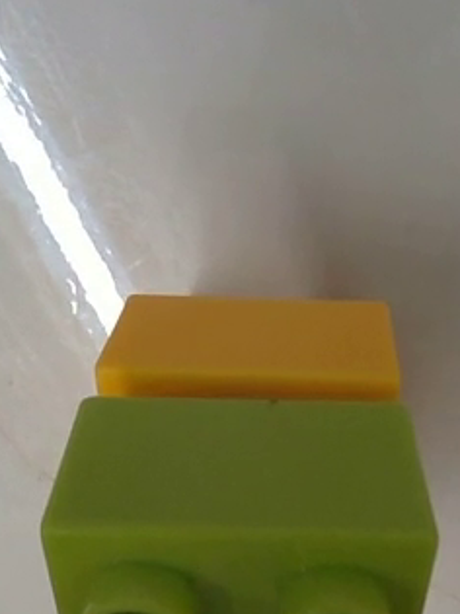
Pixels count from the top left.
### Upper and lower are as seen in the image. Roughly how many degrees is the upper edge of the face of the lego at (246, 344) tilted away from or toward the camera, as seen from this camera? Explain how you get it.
Normal (right, down, forward): x=0.01, y=-0.91, z=-0.42
Result: Away by 62 degrees.

